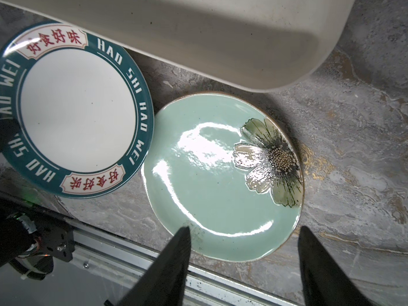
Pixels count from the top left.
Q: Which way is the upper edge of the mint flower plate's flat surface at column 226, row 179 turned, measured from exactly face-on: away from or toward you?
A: toward
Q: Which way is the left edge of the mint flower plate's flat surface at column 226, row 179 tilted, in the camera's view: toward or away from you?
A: away
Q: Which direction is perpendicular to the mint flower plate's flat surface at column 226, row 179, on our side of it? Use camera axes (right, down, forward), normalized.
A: (-0.42, 0.35, -0.84)
